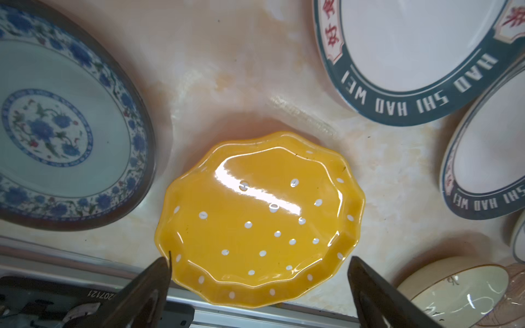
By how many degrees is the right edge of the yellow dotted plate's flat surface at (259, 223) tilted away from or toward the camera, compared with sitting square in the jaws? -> 7° away from the camera
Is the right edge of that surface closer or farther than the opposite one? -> Farther
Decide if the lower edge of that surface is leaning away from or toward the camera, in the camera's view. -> Away from the camera
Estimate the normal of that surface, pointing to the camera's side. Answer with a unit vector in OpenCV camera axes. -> [0.15, 0.44, -0.89]
